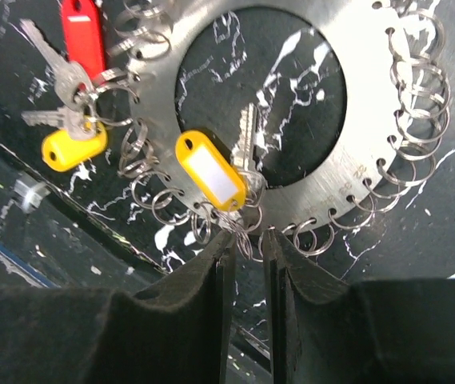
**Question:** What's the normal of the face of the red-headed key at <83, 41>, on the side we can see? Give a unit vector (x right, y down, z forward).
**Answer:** (-0.32, 0.29, -0.90)

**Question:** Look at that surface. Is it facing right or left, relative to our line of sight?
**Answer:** left

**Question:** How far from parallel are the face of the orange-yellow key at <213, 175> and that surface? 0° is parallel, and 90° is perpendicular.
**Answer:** 3°

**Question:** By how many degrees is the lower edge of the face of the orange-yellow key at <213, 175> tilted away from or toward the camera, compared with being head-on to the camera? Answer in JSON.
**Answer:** {"direction": "away", "degrees": 13}

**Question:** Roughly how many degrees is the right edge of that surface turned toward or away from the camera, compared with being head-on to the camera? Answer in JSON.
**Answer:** {"direction": "toward", "degrees": 20}

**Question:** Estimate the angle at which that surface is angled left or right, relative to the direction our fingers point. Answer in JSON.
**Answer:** {"direction": "left", "degrees": 17}

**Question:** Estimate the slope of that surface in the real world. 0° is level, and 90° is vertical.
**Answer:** 6°

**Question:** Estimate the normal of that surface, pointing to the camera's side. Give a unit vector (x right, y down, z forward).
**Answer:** (-0.30, 0.25, -0.92)

